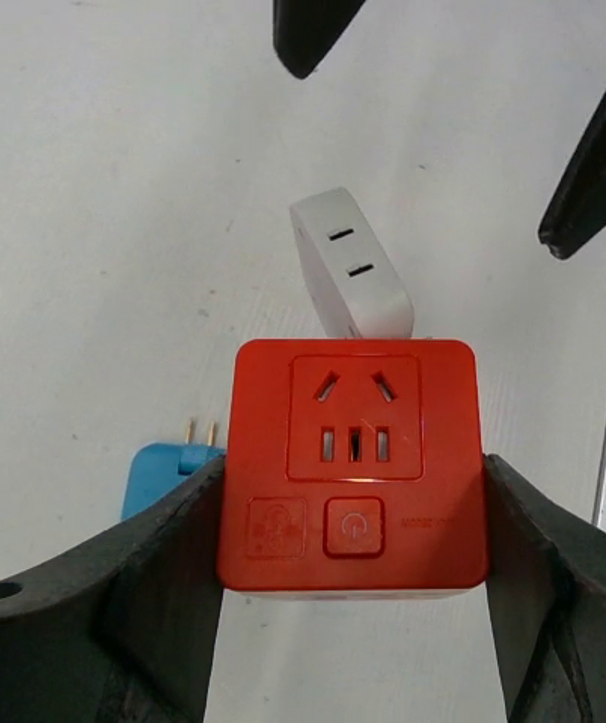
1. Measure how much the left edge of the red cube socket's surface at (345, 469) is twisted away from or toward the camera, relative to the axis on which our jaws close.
1° toward.
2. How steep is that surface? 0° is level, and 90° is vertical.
10°.
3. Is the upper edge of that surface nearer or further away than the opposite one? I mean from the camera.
Further away.
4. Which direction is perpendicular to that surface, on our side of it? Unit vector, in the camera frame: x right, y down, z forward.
(-0.10, -0.42, -0.90)
